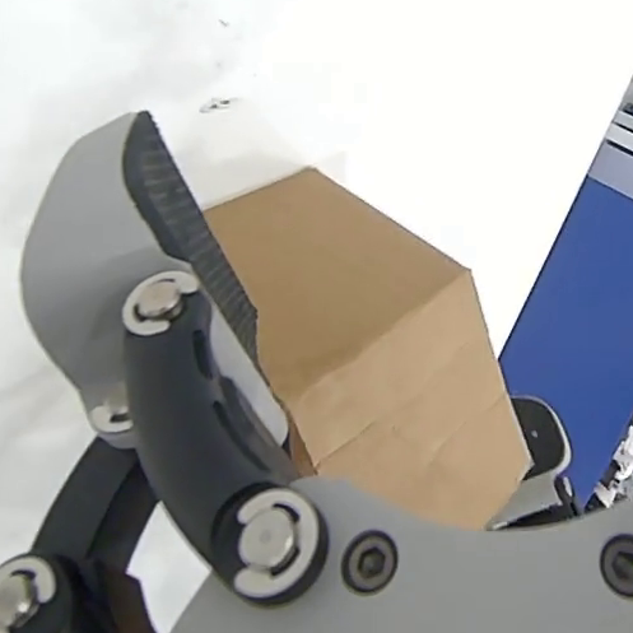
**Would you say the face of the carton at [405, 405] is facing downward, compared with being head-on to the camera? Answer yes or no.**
Yes

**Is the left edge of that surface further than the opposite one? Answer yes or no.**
No

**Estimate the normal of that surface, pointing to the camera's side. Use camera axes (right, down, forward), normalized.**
[0.58, 0.15, -0.80]

